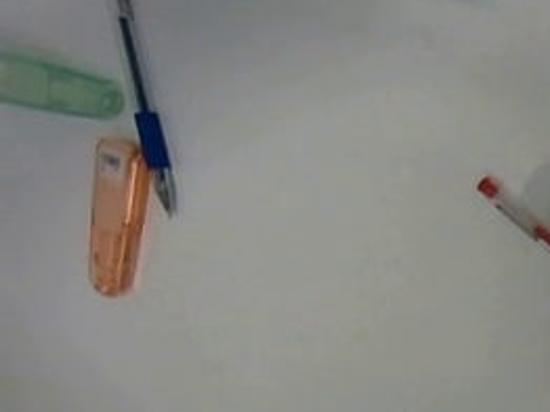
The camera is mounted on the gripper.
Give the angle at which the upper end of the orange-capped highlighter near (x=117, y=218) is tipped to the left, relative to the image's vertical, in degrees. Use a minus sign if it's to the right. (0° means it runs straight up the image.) -6
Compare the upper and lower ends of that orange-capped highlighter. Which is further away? lower
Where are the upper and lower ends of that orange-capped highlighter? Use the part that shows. (x=125, y=139) and (x=109, y=295)
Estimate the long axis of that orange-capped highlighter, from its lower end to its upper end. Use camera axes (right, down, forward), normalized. [0.18, -0.95, -0.24]
